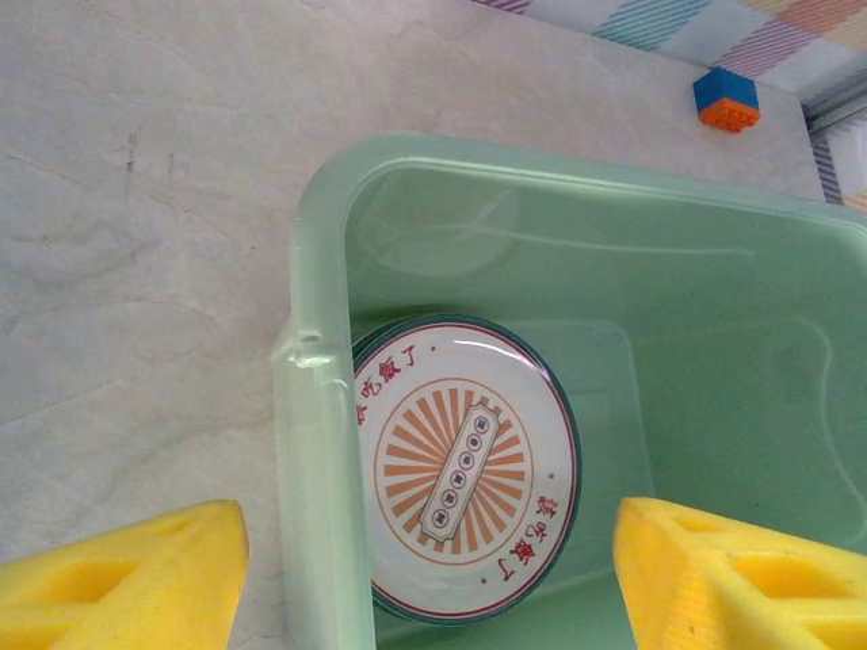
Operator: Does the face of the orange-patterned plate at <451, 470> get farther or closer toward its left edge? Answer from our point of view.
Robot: Closer.
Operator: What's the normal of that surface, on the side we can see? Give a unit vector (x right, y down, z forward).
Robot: (0.44, -0.22, -0.87)
